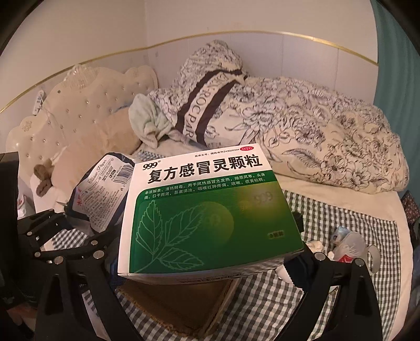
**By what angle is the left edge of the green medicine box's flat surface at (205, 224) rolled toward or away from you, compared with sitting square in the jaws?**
6° away.

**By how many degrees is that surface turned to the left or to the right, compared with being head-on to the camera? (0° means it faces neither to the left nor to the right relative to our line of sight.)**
7° left.

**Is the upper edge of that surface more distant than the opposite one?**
Yes.

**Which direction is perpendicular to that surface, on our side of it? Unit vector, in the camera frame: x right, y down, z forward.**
[-0.09, -0.64, -0.76]

